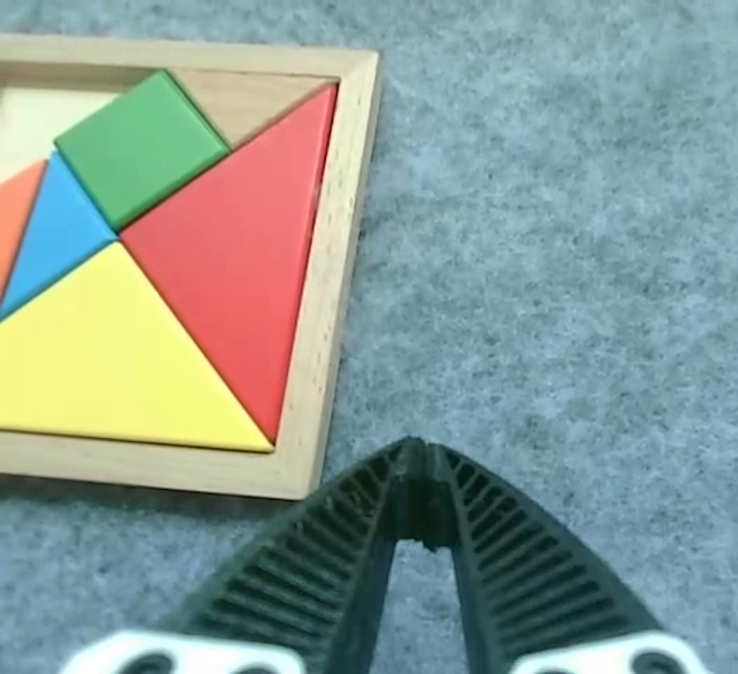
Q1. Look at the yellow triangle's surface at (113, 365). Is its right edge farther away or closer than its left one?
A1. Closer

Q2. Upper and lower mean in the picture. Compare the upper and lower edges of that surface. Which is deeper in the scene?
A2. The upper edge

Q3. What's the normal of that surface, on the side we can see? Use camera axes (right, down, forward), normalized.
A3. [-0.17, -0.27, -0.95]

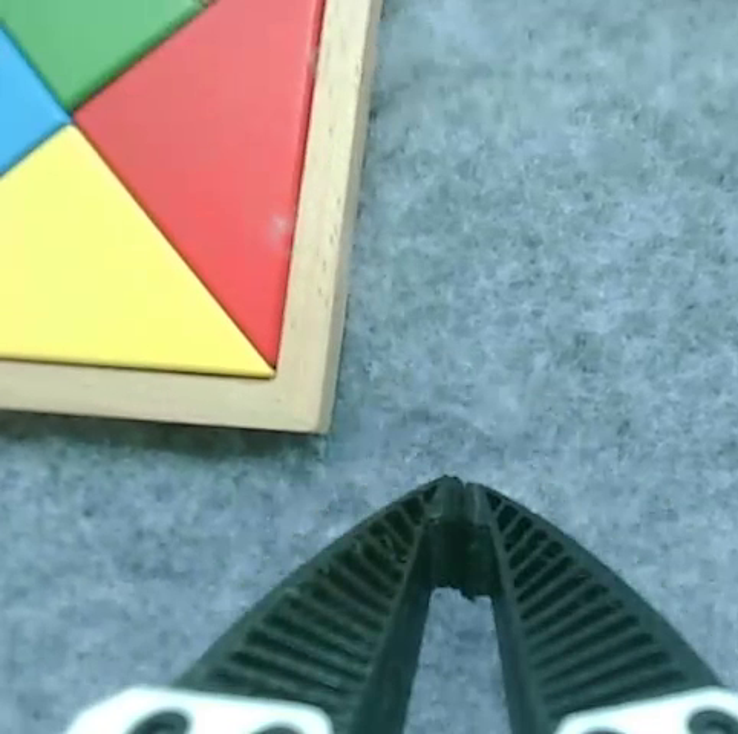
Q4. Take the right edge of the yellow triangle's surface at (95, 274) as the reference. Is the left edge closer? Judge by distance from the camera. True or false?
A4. False

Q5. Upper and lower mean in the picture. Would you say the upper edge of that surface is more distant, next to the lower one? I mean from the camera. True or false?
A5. True

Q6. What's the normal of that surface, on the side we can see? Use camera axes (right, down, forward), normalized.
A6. [-0.22, -0.13, -0.97]

